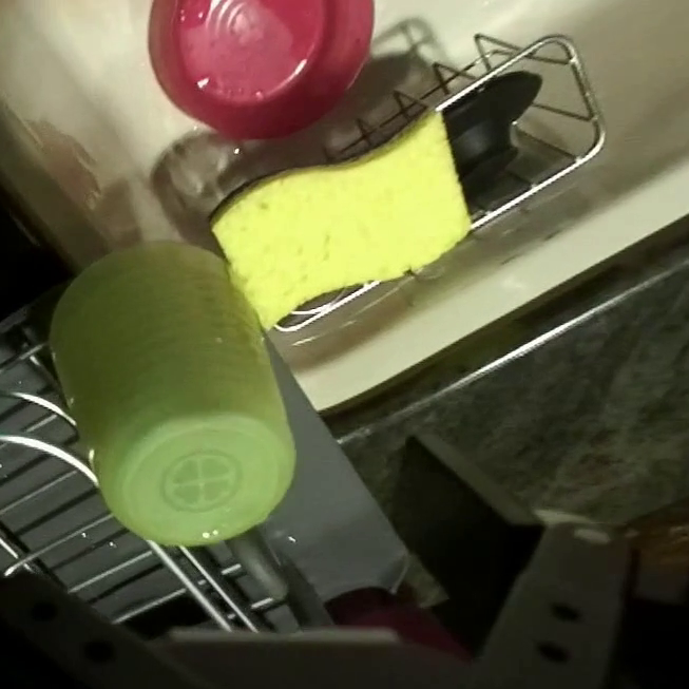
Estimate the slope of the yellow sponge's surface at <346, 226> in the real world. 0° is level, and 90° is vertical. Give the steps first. Normal (right, down, forward): [0.33, 0.48, -0.81]
Up: [0.30, 0.49, -0.82]
Result: 2°
